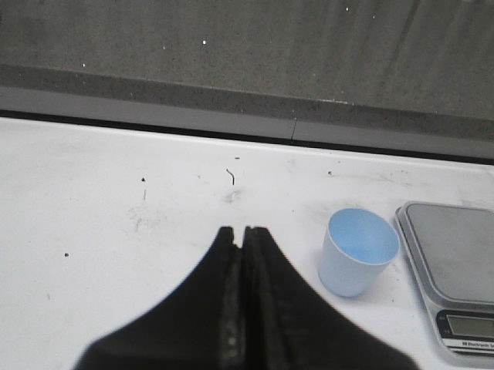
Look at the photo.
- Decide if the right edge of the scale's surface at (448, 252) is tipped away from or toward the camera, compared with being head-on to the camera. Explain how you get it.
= Normal (right, down, forward): [0.10, -0.70, -0.71]
Result: Away
